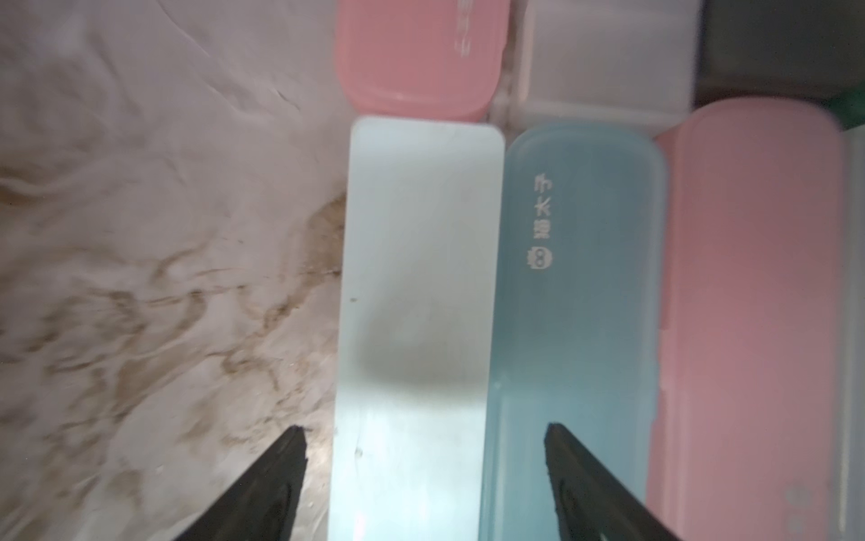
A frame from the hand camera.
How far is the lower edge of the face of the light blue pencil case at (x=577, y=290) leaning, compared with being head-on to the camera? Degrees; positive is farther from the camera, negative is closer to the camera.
7
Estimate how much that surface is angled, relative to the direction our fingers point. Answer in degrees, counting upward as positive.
24
